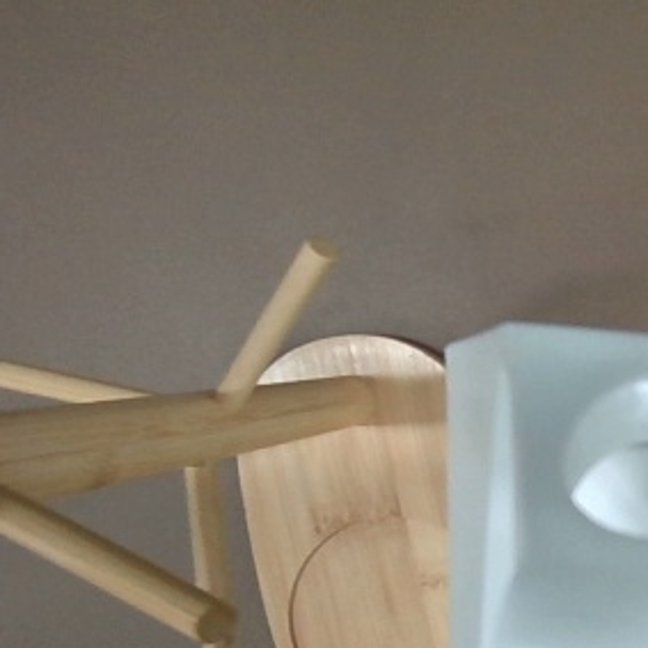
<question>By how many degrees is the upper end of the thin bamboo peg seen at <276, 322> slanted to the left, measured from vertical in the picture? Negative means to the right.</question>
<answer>-31</answer>
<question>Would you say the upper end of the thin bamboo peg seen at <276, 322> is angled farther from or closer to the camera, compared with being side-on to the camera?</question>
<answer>Closer to the camera.</answer>
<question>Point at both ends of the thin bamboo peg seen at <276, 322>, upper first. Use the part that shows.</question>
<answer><326, 240> and <225, 406></answer>
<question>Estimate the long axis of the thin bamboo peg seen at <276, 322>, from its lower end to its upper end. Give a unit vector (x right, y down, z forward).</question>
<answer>x=0.43, y=-0.68, z=-0.60</answer>
